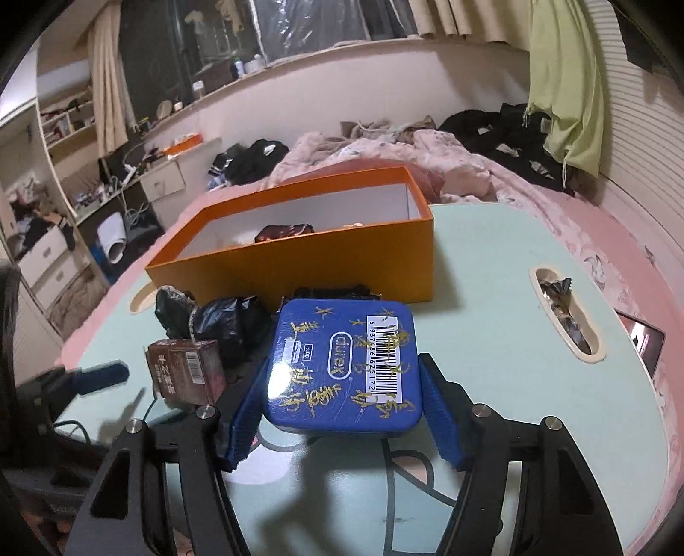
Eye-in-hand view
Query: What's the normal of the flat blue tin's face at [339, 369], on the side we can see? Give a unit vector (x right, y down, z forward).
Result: [-0.06, -0.69, -0.72]
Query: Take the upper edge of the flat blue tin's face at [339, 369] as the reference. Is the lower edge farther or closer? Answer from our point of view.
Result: Closer.
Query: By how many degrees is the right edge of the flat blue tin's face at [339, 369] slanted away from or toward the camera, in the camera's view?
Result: 4 deg toward.
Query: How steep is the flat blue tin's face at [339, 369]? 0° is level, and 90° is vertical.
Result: 12 deg.
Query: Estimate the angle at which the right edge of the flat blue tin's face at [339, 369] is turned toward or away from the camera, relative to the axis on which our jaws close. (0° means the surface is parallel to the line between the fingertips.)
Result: 4 deg toward.
